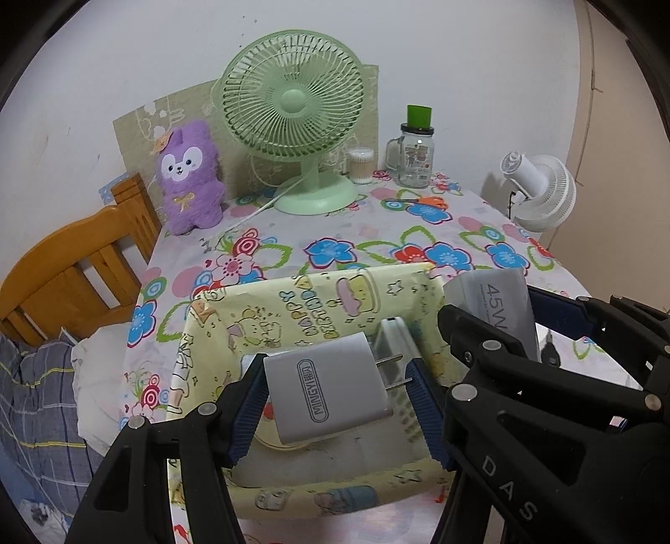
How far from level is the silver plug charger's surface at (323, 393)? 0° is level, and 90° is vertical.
10 degrees
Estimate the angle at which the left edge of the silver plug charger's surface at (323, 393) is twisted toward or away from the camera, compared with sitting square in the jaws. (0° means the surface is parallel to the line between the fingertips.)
3 degrees away
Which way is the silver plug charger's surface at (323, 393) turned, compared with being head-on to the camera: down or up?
up
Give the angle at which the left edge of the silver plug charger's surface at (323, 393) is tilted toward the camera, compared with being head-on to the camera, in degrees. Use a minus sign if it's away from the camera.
-5
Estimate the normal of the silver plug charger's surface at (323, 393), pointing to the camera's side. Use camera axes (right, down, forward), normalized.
(-0.04, -0.62, -0.78)
